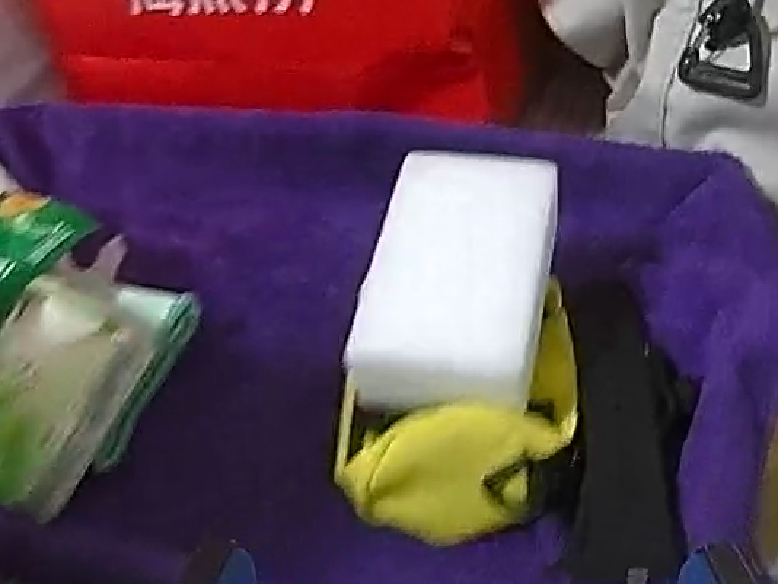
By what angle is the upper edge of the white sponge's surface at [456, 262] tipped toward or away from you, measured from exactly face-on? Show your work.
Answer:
Normal (right, down, forward): (-0.17, -0.58, -0.80)
Result: Away by 38°
